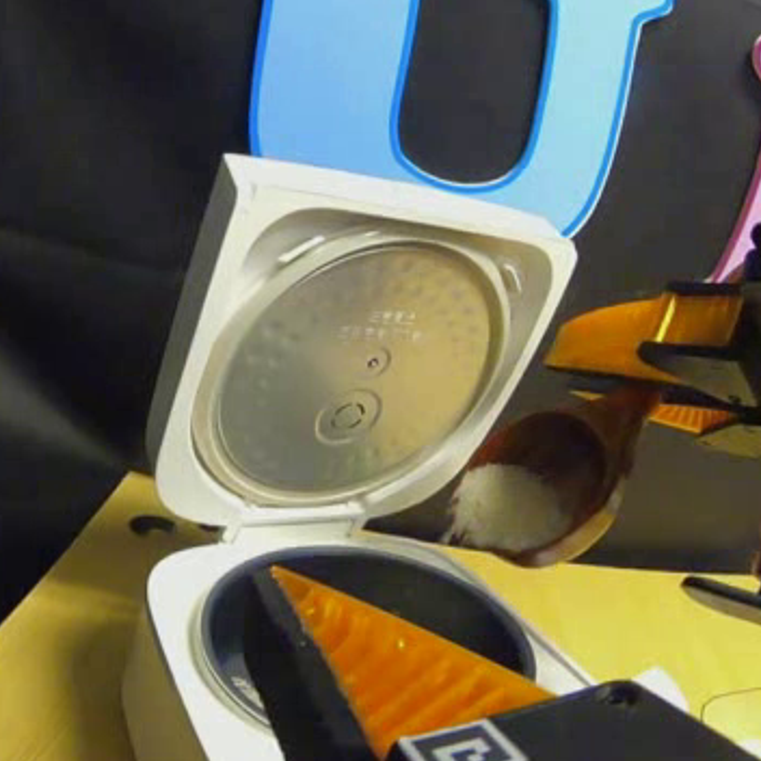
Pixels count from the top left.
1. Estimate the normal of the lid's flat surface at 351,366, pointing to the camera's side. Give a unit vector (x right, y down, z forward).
x=0.48, y=0.55, z=-0.68
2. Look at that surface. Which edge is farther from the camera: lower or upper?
The lower edge
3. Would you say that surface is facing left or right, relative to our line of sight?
Right
